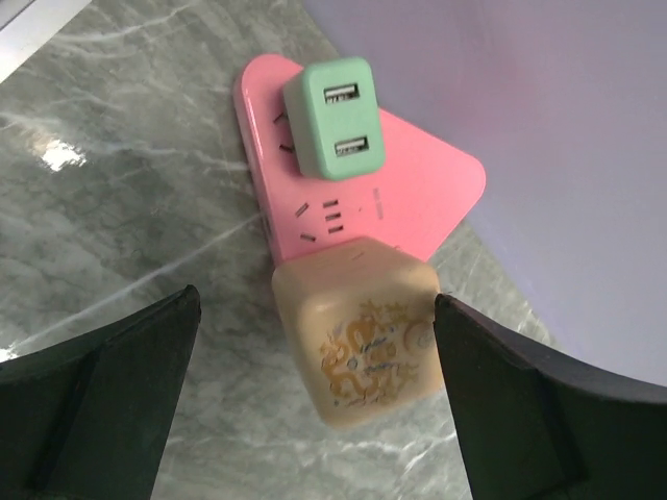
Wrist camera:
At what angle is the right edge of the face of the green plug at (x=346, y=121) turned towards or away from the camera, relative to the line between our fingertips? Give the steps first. Normal (right, down, forward): [0.29, 0.23, -0.93]
Line between the fingertips: [1.00, 0.01, 0.00]
Result: 17 degrees away from the camera
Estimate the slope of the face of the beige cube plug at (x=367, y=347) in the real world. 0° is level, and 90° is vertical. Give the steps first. Normal (right, down, forward): [0.26, 0.12, -0.96]
Up: [0.47, 0.15, -0.87]
Result: 13 degrees
